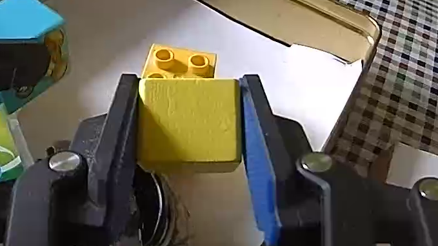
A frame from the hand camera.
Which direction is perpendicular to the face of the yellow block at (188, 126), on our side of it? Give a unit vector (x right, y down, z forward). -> (0.02, -0.25, -0.97)
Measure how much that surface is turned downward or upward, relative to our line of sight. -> 14° upward
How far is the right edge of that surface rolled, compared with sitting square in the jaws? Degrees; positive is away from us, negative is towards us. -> -4
